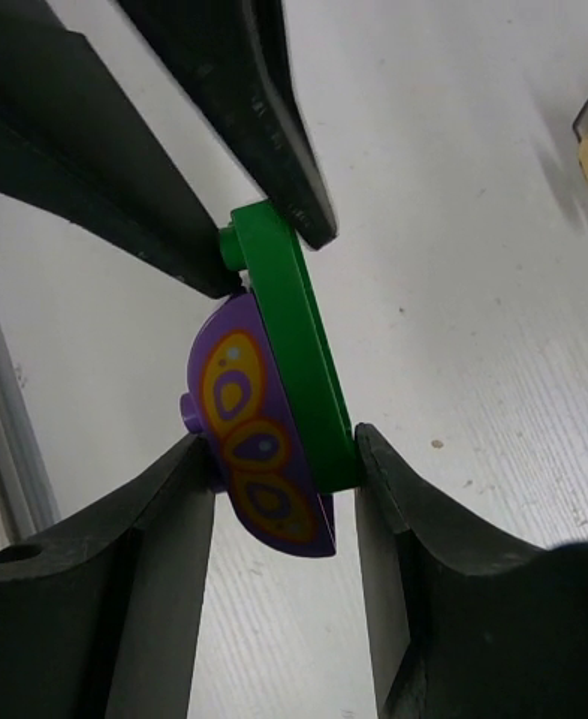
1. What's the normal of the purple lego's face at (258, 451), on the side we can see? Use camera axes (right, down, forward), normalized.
[-0.05, 0.32, -0.95]
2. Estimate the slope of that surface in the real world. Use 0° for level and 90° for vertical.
24°
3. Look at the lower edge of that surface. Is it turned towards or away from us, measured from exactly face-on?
away
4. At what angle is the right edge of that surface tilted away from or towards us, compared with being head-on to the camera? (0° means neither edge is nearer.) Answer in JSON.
{"direction": "towards", "degrees": 7}
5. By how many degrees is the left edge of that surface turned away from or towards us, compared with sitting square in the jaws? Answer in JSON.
{"direction": "away", "degrees": 1}
